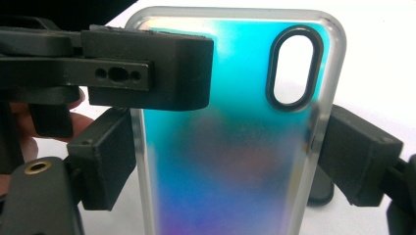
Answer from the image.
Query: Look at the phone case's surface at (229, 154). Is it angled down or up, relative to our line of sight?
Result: down
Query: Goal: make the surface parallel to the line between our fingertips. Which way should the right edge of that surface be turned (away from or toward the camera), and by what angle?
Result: turn it 2 deg away from the camera
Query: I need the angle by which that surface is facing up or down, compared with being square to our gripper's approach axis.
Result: 2 deg down
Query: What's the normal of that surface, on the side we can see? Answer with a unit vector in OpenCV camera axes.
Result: [-0.02, 0.34, -0.94]
